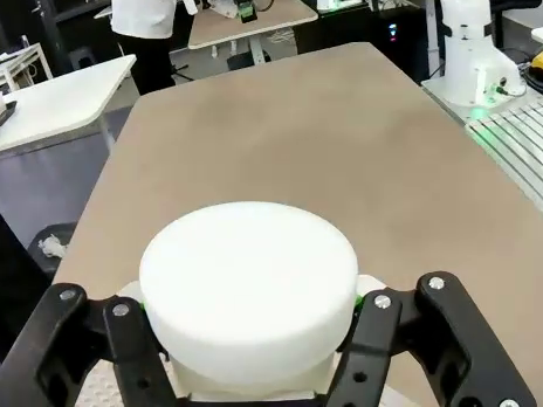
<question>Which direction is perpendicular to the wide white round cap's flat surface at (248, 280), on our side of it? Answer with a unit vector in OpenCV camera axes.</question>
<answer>(-0.07, -0.78, -0.62)</answer>
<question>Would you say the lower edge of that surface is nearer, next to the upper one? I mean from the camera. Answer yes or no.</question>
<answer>Yes</answer>
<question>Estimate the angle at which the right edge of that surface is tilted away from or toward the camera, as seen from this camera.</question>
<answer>Toward by 8°</answer>
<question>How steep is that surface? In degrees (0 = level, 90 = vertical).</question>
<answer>8°</answer>
